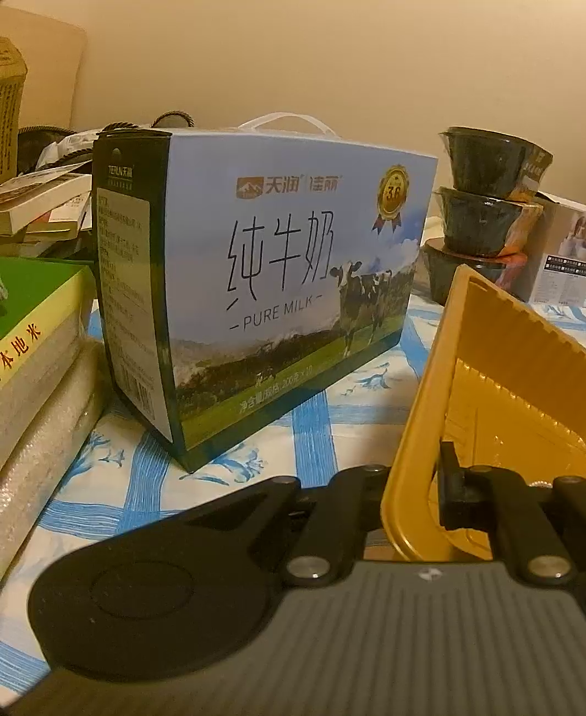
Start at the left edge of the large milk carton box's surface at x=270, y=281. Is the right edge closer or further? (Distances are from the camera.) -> further
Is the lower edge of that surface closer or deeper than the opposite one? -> deeper
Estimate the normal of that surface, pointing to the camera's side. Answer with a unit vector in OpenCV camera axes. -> (0.71, 0.38, -0.59)
